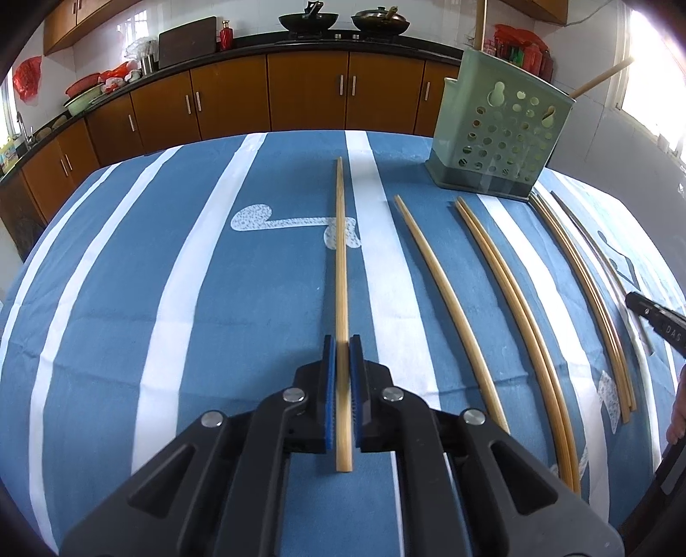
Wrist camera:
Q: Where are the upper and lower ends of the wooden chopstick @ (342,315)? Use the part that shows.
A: (339,157) and (344,471)
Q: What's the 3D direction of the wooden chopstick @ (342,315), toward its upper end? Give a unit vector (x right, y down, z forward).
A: (-0.01, -0.77, 0.63)
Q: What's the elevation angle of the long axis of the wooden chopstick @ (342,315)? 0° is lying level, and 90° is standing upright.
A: 1°.
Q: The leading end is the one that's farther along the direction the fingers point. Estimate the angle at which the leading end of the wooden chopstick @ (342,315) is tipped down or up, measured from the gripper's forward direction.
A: Up by 36°.
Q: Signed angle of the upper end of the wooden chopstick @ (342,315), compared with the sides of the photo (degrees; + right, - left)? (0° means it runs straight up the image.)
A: -1
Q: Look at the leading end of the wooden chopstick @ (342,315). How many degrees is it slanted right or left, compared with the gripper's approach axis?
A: Left by 1°.
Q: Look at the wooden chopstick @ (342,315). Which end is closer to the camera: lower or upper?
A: Lower.
